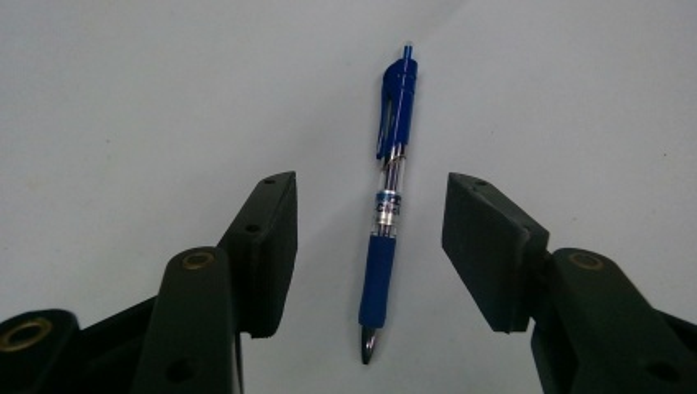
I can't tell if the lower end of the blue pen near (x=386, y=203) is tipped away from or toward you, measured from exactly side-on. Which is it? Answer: Toward.
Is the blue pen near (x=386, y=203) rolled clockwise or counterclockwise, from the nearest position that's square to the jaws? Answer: CW.
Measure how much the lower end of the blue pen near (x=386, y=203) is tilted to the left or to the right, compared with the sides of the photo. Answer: 7 deg left.
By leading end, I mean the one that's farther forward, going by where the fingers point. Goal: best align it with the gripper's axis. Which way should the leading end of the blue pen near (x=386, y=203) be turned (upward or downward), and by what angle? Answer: Turn it 62 deg down.
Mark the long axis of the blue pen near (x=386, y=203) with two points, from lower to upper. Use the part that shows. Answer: (x=366, y=364) and (x=406, y=43)
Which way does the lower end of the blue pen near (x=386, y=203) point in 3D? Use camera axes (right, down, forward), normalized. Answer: x=-0.14, y=0.98, z=-0.17
